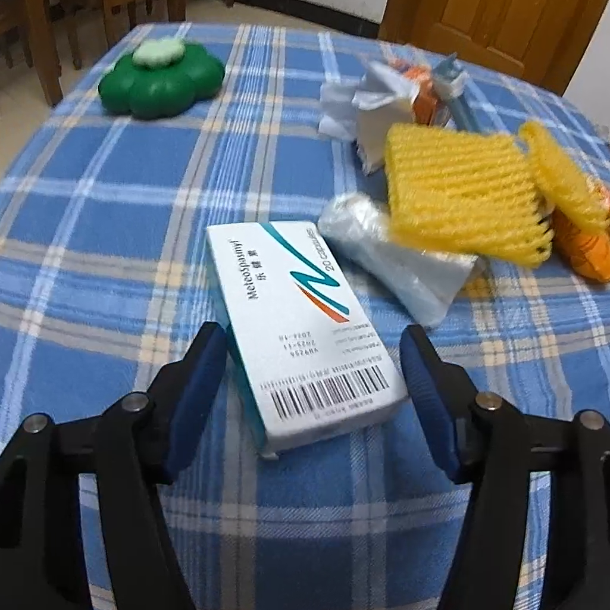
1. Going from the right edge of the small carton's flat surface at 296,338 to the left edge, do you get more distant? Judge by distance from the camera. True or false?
false
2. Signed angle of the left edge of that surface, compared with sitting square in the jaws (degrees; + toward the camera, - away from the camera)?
11
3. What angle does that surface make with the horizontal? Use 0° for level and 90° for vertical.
9°
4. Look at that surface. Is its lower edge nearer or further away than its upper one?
nearer
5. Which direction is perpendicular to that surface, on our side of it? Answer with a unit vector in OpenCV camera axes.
(0.19, -0.57, -0.80)
